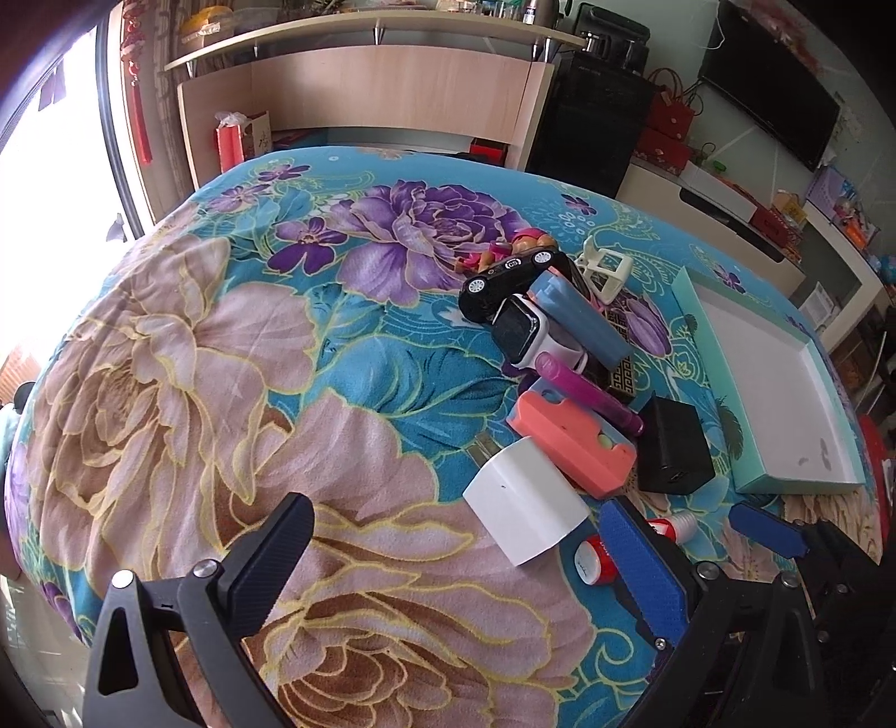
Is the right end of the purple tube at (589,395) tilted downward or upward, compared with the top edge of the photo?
Downward.
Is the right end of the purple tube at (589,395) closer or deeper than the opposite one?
Deeper.
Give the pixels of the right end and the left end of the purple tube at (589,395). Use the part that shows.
(642,432) and (535,359)
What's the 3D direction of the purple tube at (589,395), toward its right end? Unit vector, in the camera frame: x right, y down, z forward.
x=0.85, y=0.46, z=0.25
